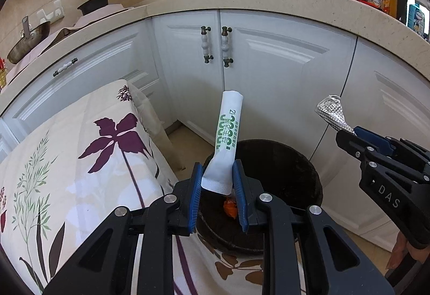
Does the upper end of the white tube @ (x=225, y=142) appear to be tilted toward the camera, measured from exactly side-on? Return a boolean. False
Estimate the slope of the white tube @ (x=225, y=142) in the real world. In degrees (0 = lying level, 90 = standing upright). 15 deg
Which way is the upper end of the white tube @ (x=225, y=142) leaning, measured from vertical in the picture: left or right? Right
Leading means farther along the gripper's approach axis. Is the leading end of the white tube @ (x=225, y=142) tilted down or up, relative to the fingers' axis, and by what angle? 44 deg up
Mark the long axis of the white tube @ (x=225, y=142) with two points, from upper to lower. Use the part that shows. (x=234, y=91) and (x=216, y=193)
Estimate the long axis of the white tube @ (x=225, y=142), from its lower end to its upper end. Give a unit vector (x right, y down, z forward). (0.19, -0.90, 0.38)
